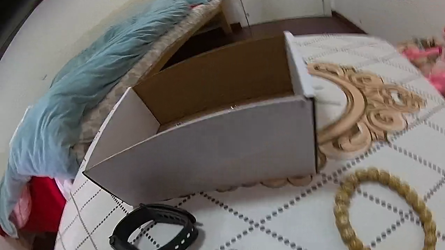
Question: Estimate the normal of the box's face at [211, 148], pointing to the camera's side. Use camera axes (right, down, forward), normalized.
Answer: (-0.08, 0.67, -0.74)

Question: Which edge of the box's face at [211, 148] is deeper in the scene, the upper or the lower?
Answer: the lower edge

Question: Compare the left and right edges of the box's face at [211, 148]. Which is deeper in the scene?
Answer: the left edge

